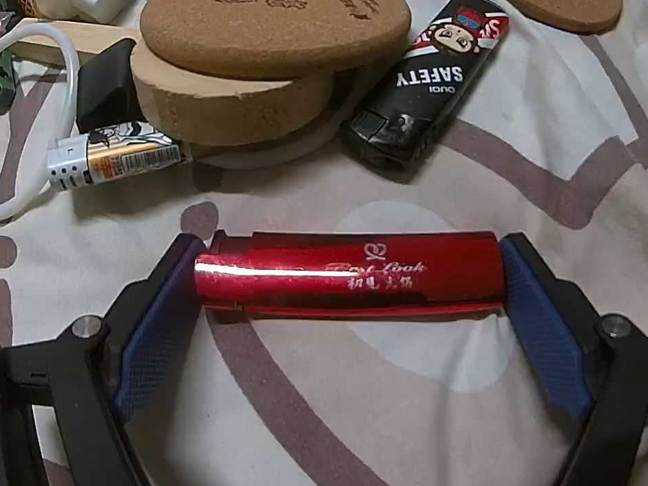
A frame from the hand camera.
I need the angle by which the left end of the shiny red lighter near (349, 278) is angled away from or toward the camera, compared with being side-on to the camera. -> 0°
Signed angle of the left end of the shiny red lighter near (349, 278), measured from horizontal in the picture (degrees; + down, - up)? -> 0
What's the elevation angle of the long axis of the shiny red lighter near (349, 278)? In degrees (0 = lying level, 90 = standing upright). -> 2°
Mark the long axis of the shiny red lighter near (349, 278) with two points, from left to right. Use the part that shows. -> (194, 270) and (503, 272)
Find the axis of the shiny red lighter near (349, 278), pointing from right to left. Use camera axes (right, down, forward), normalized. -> (-1.00, -0.01, 0.05)
